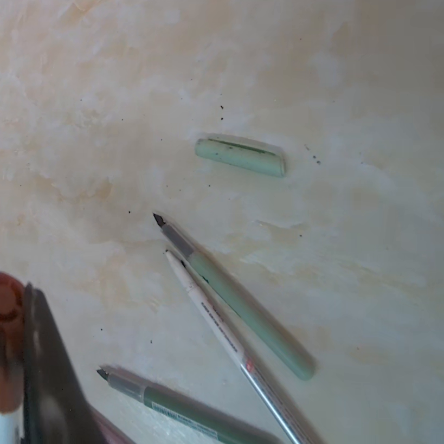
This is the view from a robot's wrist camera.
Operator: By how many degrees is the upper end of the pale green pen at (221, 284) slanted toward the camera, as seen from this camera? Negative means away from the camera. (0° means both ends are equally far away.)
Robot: -13
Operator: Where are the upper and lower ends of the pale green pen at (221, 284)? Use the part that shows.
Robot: (152, 215) and (312, 376)
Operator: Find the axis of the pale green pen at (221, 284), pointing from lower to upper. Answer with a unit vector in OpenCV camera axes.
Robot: (-0.72, -0.64, 0.29)
